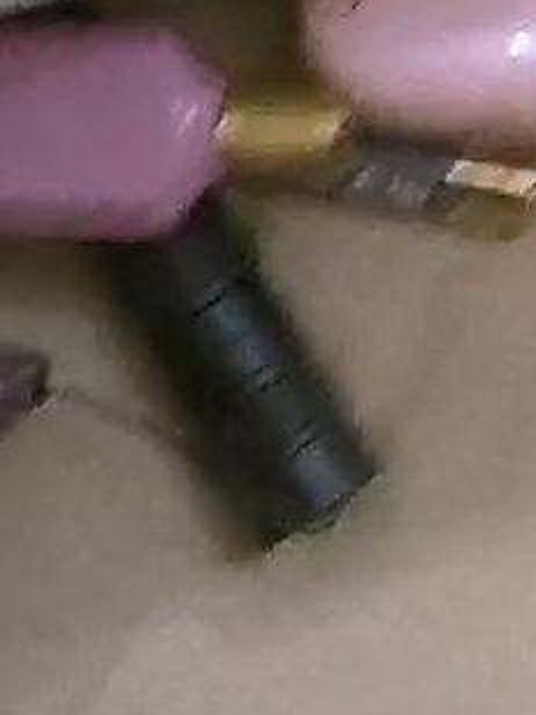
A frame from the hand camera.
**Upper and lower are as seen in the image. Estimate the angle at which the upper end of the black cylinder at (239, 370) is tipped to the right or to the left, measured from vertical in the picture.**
29° to the left

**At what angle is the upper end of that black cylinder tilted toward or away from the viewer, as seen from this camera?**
2° toward the viewer

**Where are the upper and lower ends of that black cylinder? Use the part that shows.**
(150, 216) and (321, 527)

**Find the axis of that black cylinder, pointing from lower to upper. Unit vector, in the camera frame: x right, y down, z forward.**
(-0.52, -0.86, -0.04)

